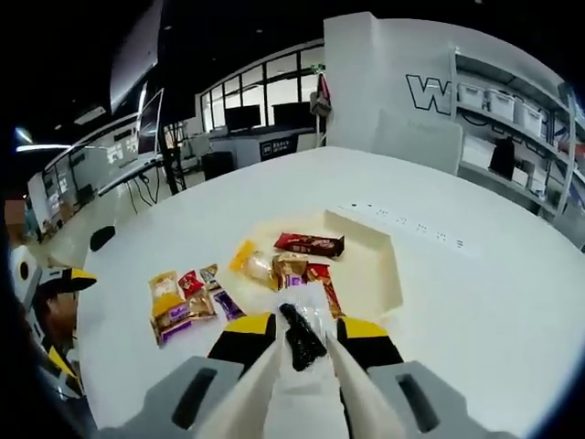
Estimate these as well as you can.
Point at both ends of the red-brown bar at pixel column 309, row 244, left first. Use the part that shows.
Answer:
column 275, row 239 and column 344, row 249
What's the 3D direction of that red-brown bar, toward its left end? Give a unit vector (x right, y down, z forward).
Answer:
x=-0.94, y=-0.11, z=0.34
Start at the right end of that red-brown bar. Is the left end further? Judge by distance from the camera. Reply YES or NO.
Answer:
YES
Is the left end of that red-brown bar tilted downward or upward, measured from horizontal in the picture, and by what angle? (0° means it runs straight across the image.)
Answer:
9° up
